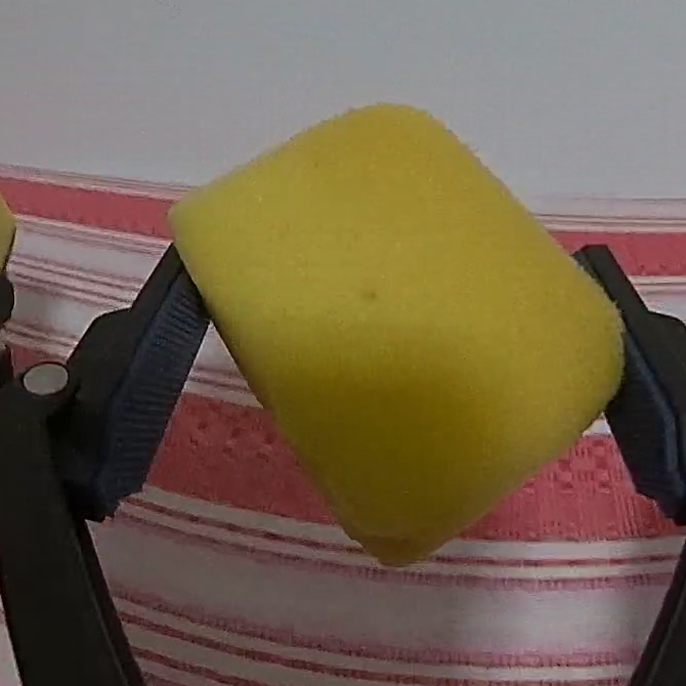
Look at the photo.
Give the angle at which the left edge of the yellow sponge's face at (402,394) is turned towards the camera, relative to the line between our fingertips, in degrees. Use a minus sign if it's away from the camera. -5
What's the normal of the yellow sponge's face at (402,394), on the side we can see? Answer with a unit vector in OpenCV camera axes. x=-0.15, y=0.03, z=-0.99
